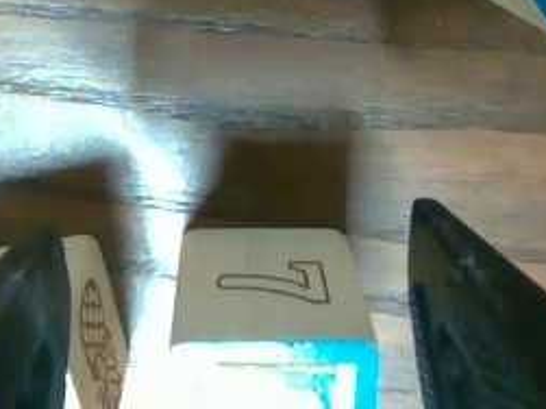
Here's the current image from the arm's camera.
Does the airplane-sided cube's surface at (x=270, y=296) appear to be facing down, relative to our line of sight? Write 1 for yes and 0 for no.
0
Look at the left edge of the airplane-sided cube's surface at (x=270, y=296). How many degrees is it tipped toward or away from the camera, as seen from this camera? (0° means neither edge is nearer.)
Toward by 1 deg
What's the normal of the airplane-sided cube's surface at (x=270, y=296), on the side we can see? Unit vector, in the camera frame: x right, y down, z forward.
x=0.00, y=-0.87, z=-0.49
